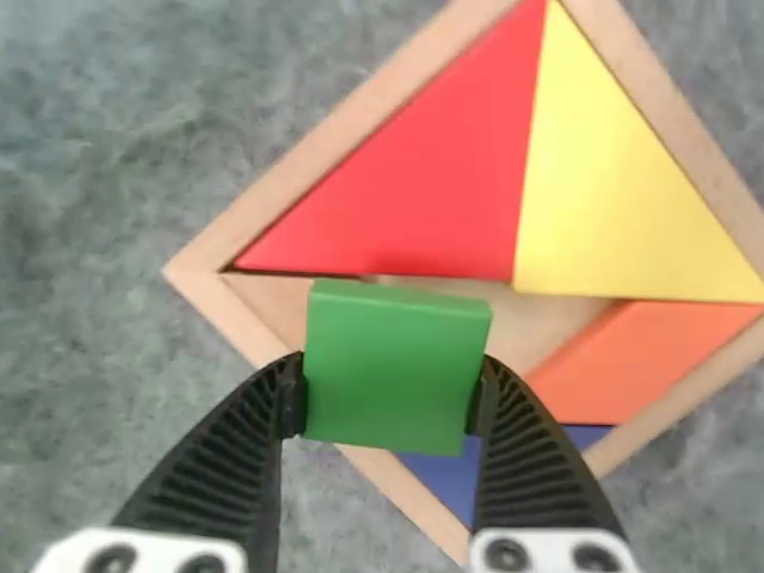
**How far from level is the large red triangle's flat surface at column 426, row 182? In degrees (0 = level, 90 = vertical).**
0°.

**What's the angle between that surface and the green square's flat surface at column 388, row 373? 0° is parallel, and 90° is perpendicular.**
6°.

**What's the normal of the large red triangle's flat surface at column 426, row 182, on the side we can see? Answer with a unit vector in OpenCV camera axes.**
x=0.02, y=0.23, z=-0.97

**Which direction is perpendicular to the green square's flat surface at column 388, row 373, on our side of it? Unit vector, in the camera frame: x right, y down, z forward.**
x=-0.02, y=0.32, z=-0.95

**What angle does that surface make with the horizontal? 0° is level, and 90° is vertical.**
6°.

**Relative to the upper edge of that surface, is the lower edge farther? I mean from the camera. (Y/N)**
Y

